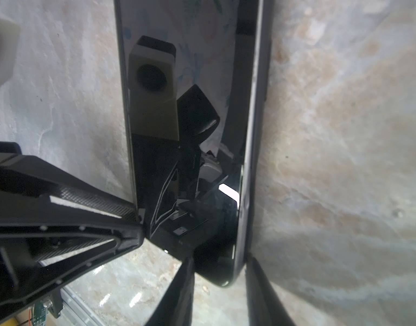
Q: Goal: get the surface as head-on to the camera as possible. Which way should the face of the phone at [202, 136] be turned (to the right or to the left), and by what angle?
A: Turn it right by 32°
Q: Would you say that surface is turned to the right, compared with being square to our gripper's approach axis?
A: No
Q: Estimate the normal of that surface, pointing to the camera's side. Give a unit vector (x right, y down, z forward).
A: (-0.49, 0.23, -0.84)
